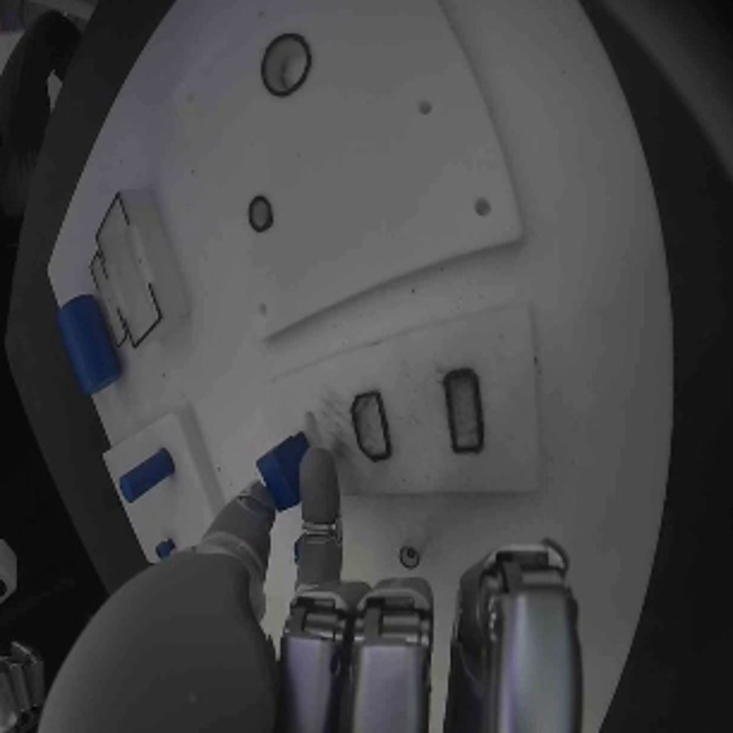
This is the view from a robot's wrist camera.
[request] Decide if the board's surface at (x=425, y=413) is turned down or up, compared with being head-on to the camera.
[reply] down
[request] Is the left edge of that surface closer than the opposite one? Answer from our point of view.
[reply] nope
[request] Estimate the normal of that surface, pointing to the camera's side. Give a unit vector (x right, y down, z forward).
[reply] (-0.39, 0.26, -0.89)
